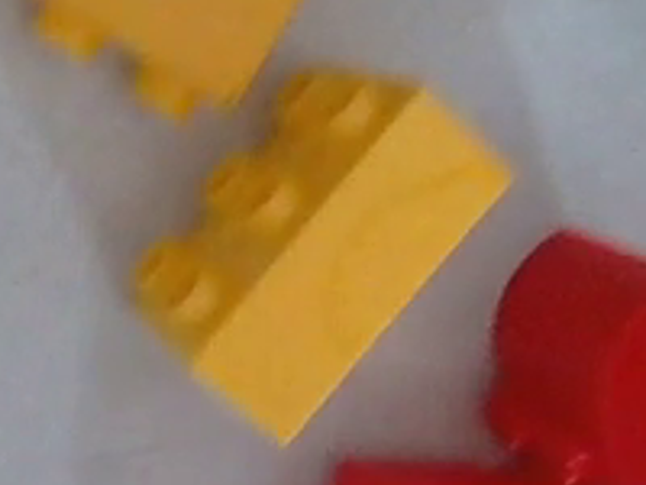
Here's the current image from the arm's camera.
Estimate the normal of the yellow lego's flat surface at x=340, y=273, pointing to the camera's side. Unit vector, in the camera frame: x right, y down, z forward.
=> [0.37, 0.21, -0.90]
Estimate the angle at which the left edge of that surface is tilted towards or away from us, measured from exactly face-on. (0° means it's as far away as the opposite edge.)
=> 23° towards.
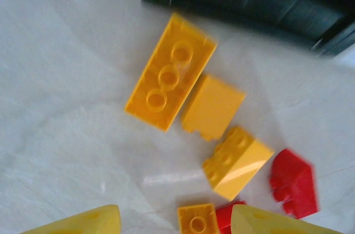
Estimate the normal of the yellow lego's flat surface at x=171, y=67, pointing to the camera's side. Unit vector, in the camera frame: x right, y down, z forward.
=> [0.09, 0.27, -0.96]
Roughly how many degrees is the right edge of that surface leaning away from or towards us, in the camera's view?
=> 4° away.
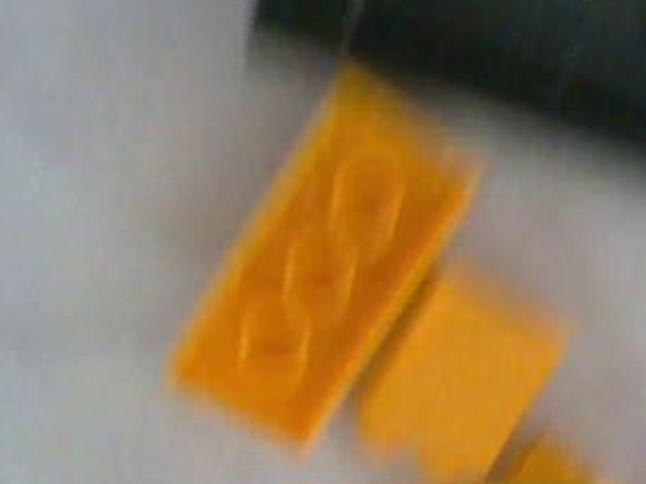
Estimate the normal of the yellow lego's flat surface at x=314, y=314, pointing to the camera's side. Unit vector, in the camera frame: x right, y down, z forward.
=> [0.06, 0.10, -0.99]
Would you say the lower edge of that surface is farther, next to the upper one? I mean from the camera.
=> Yes.
